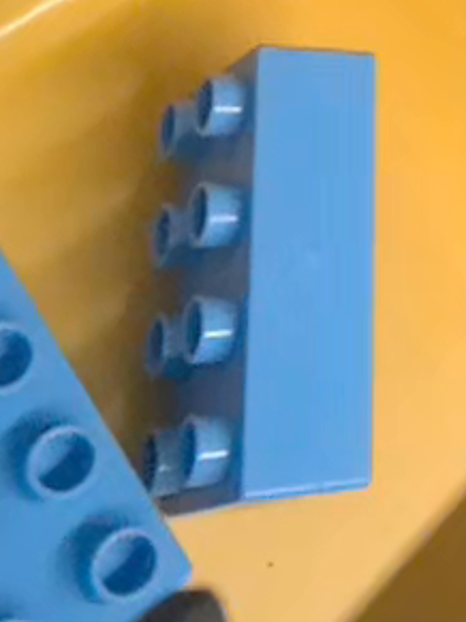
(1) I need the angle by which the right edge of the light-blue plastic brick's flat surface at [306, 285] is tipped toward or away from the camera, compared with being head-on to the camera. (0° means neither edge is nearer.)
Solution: Away by 23 degrees
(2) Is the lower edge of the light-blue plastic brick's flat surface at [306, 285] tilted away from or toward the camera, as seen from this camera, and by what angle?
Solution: Toward by 6 degrees
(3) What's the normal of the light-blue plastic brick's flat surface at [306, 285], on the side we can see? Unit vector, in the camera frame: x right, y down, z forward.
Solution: x=0.35, y=-0.09, z=-0.93
